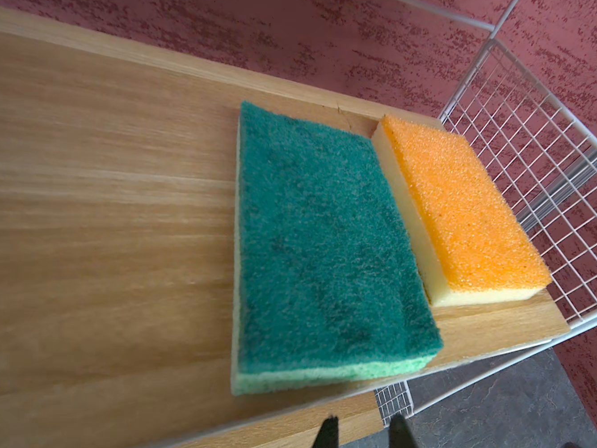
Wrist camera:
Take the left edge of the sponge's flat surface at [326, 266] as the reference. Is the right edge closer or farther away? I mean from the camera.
farther away
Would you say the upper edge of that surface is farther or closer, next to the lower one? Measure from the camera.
farther
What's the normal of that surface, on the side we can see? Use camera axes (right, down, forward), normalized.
(0.23, -0.63, -0.74)
